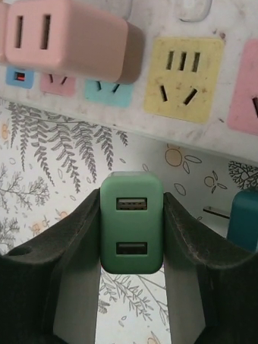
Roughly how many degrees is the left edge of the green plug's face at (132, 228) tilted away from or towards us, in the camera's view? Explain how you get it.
Normal (right, down, forward): (0.02, 0.07, -1.00)
Result: towards by 2°
